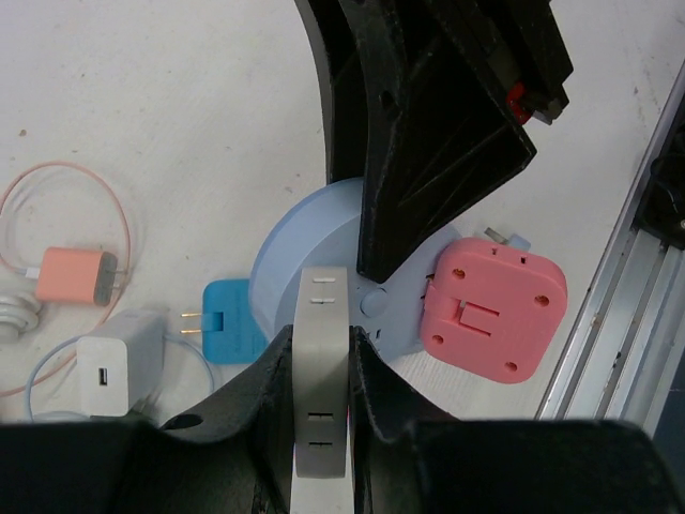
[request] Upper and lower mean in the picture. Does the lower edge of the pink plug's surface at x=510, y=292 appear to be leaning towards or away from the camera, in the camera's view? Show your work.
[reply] Normal (right, down, forward): (-0.45, 0.37, -0.81)
Result: away
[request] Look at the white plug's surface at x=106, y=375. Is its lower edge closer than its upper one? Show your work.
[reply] Normal (right, down, forward): (0.03, 0.19, -0.98)
Result: nope
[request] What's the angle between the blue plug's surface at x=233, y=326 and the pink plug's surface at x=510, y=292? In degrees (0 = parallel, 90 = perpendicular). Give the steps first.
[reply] Normal (right, down, forward): (0.04, -0.22, -0.97)
Other normal: (-0.45, 0.37, -0.81)
Result: 46°
